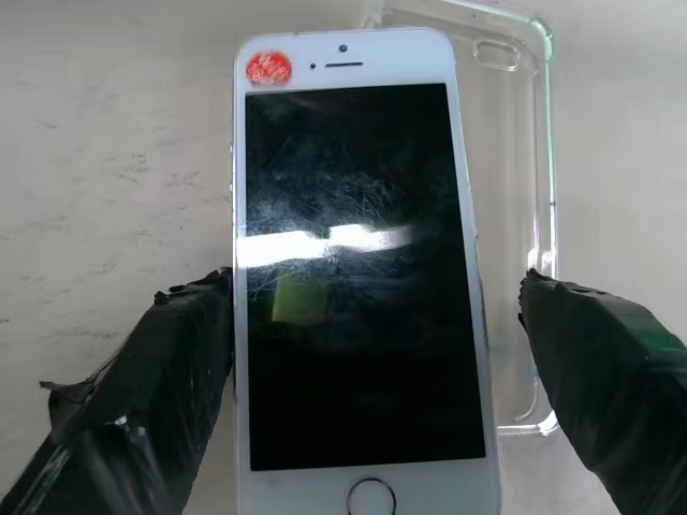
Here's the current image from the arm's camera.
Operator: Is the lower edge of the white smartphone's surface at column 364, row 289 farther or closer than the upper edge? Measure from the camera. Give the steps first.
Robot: Normal (right, down, forward): x=0.06, y=-0.22, z=-0.97
Result: closer
